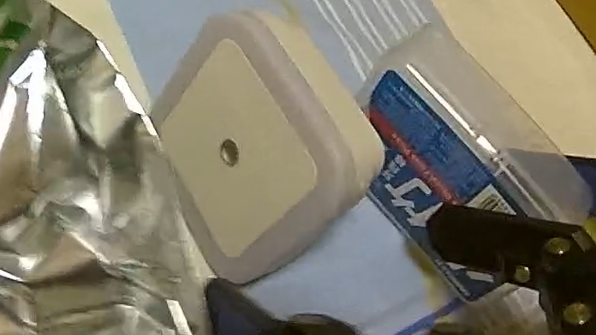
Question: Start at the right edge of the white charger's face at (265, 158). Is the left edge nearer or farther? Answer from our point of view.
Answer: Farther

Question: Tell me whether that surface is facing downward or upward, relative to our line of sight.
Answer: Down

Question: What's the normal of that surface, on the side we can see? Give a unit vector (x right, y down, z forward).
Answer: x=-0.62, y=0.19, z=-0.76

